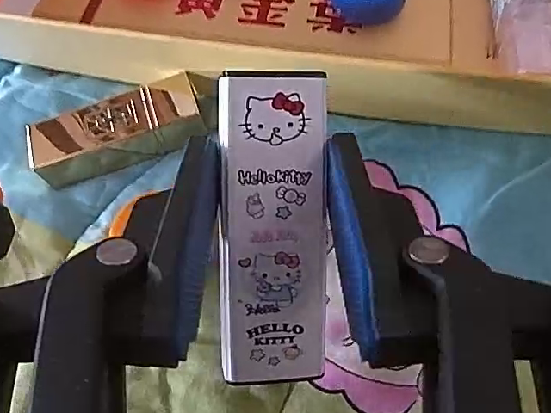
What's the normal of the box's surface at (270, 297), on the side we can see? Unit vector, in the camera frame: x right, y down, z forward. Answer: [0.11, 0.22, -0.97]
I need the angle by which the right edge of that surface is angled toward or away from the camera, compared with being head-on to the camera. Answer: away by 6°
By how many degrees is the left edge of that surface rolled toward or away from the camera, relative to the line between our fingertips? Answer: toward by 6°
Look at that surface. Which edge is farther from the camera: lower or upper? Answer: lower
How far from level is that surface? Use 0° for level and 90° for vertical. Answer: 36°
